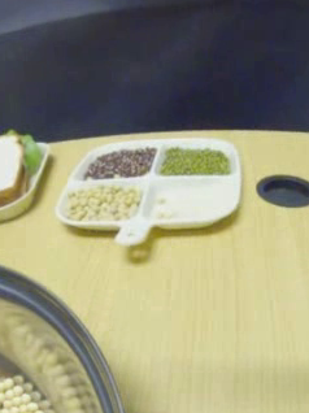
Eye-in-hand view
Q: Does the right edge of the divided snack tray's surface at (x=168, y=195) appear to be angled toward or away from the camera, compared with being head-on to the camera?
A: Toward.
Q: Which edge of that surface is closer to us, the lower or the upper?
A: Lower.
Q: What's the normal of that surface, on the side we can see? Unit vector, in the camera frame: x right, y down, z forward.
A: (-0.12, -0.81, -0.57)
